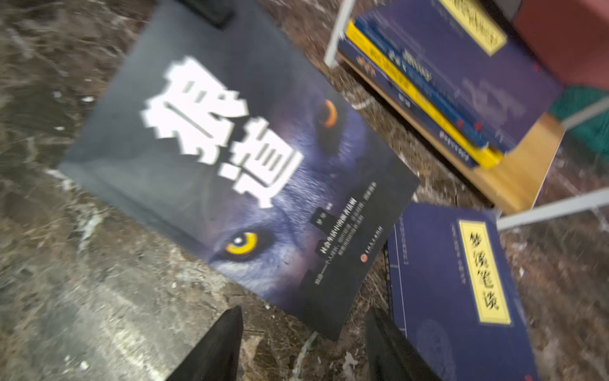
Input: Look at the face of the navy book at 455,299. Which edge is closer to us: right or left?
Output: Left
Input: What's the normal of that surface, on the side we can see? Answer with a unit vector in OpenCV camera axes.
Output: [0.18, -0.42, -0.89]
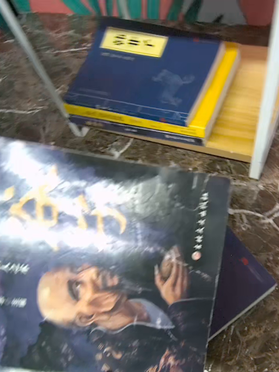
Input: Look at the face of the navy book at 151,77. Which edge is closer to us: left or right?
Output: Right
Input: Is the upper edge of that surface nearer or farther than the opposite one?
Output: Farther
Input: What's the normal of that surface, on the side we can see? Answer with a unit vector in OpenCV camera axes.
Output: [-0.32, -0.49, -0.81]
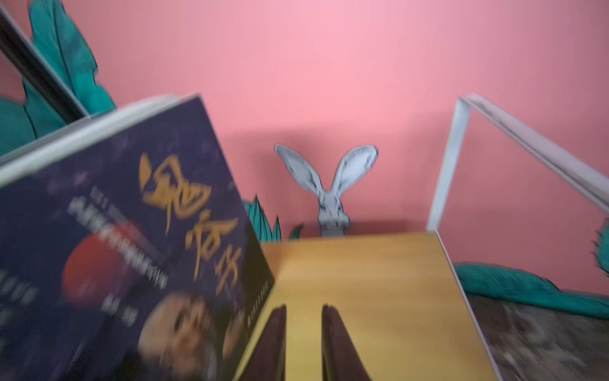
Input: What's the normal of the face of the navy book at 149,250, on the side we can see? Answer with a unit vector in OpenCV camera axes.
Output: [0.92, -0.01, -0.39]
